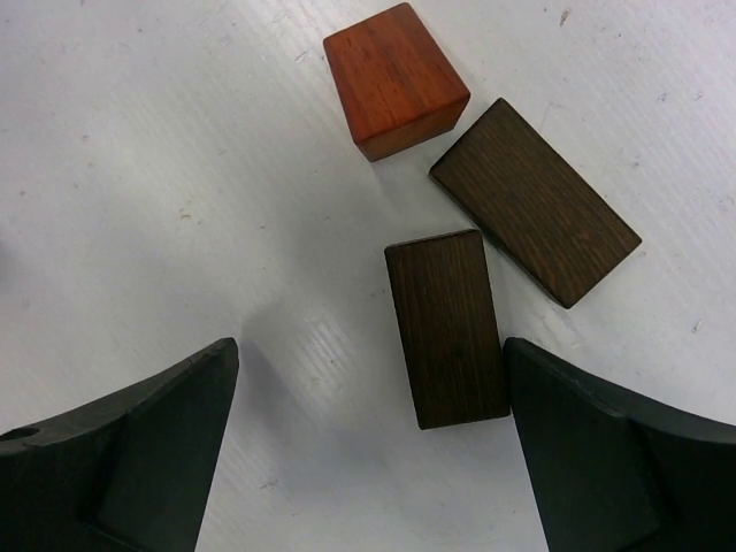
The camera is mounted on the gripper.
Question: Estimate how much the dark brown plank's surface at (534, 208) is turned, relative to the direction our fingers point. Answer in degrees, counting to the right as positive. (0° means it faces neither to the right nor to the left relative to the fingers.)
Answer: -6

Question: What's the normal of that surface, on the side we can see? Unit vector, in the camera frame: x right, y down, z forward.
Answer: (-0.10, 0.13, -0.99)

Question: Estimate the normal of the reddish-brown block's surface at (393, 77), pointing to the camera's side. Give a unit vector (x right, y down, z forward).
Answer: (-0.31, -0.55, -0.78)

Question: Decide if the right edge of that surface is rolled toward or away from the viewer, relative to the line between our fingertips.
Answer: Toward the viewer

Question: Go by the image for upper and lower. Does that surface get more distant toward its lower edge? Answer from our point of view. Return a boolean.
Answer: False

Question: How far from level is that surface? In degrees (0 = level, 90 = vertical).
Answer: 43 deg

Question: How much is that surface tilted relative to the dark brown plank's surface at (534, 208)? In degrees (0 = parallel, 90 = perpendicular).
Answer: 43 deg

